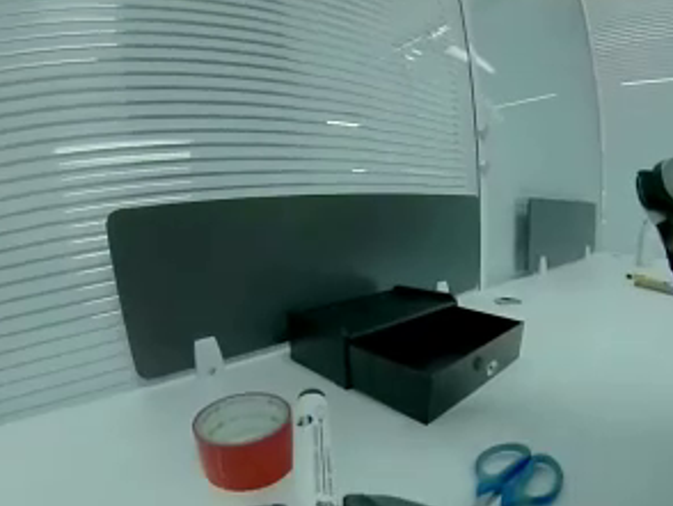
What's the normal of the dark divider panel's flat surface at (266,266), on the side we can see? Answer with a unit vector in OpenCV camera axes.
x=0.59, y=0.04, z=-0.80

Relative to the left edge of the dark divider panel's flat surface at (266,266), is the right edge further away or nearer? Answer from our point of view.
further away

